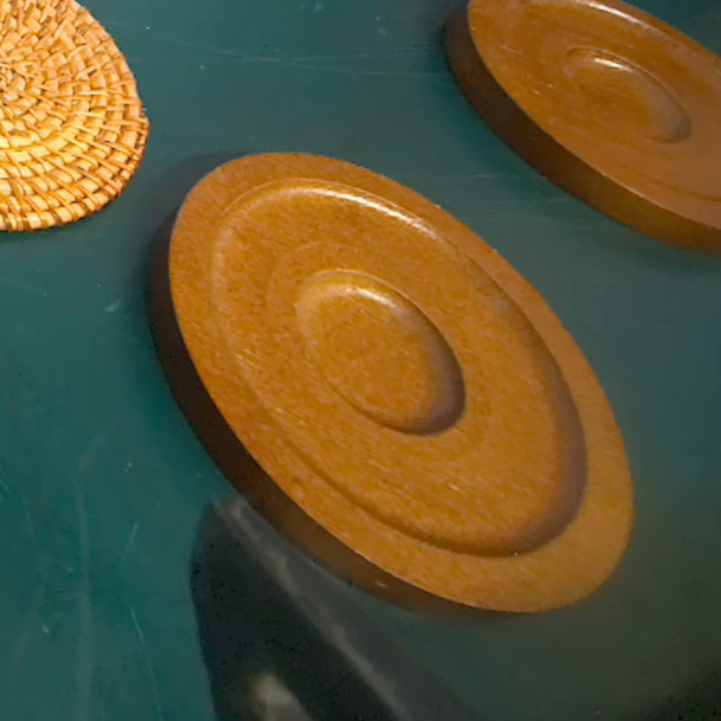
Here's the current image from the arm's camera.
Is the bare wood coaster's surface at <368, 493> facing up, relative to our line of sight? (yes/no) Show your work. Normal (right, down, forward): (0.59, -0.40, -0.70)
Result: yes
